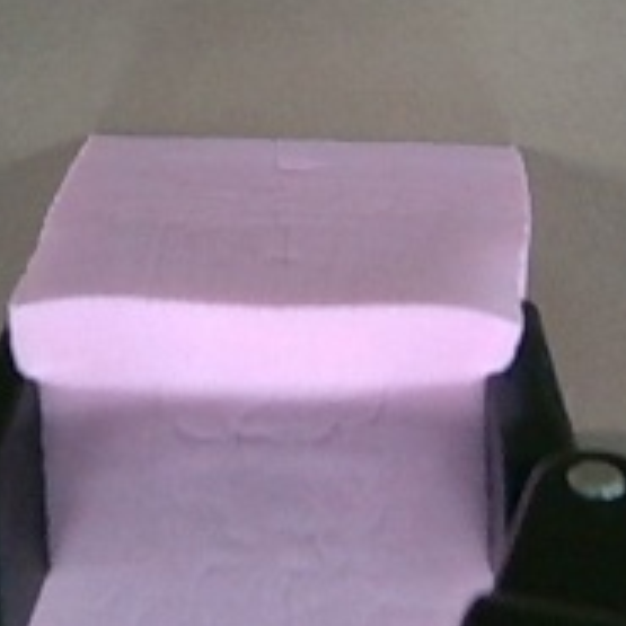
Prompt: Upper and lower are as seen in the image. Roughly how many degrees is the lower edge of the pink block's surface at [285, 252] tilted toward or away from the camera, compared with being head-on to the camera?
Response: 68 degrees toward the camera.

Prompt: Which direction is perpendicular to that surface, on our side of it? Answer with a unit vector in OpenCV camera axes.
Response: x=0.02, y=-0.91, z=-0.42

